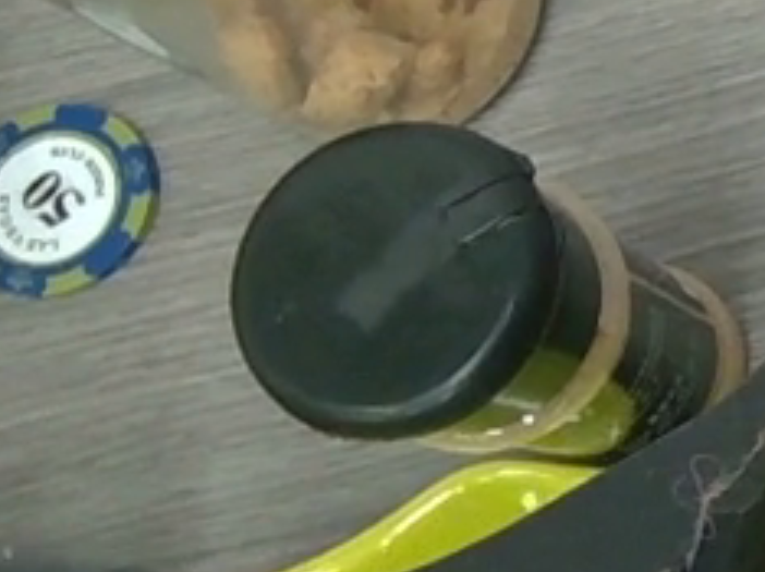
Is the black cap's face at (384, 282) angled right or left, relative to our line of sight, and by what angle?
27° left
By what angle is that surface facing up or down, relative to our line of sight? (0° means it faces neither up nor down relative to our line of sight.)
13° up
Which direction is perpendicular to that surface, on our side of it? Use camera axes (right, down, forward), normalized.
(-0.45, -0.20, -0.87)
